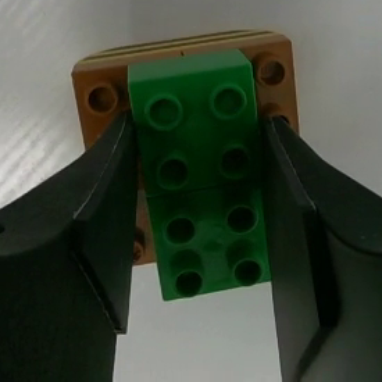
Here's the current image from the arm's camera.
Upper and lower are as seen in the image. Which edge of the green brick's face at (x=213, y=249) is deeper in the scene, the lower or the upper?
the lower edge
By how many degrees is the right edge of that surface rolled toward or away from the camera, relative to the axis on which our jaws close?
4° away from the camera
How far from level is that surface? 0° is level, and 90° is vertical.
7°
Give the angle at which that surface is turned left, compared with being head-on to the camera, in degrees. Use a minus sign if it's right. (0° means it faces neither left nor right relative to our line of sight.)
-5
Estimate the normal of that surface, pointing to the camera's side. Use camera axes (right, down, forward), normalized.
[0.04, 0.46, -0.89]
